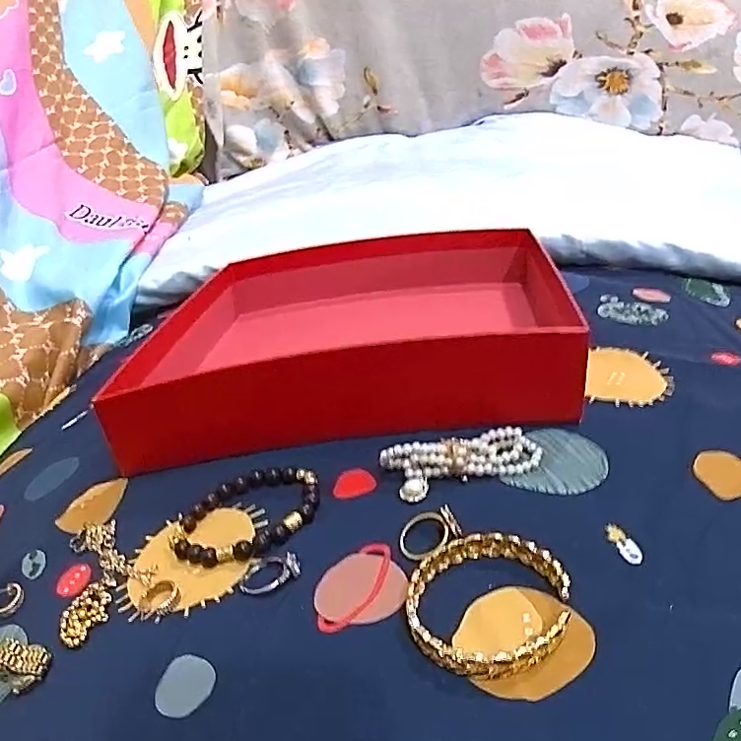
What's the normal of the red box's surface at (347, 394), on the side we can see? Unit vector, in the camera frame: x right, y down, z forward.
(-0.08, 0.46, -0.88)
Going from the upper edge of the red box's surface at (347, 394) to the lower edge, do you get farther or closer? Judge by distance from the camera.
farther
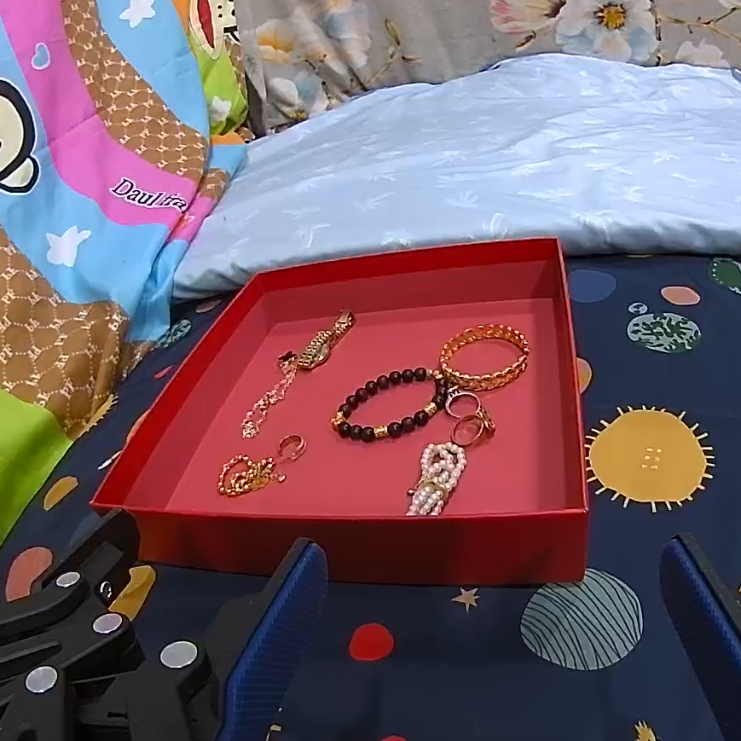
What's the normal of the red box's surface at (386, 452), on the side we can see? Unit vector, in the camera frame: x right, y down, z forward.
(-0.25, -0.78, -0.57)
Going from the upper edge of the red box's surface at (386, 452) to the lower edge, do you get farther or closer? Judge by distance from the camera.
closer
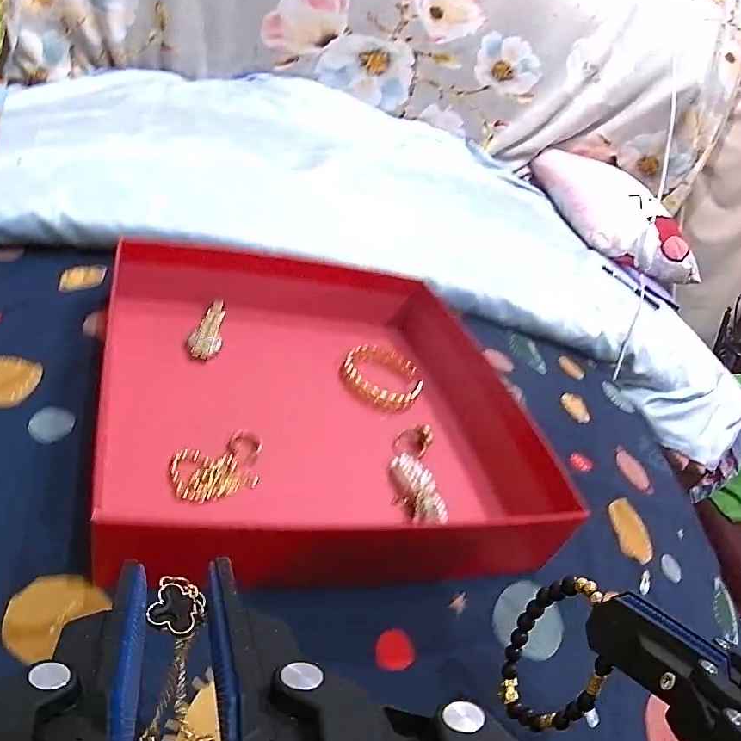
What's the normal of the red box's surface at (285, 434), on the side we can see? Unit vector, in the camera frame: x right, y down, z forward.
(0.34, -0.78, -0.52)
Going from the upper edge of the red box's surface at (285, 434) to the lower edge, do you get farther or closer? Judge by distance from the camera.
closer
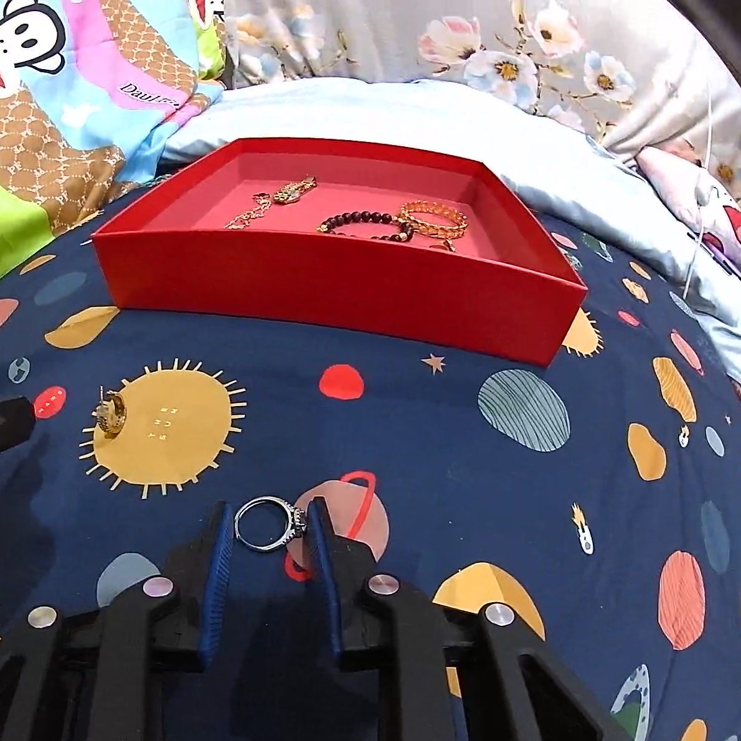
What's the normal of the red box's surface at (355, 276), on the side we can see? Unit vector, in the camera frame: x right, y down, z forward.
(-0.08, 0.72, -0.69)
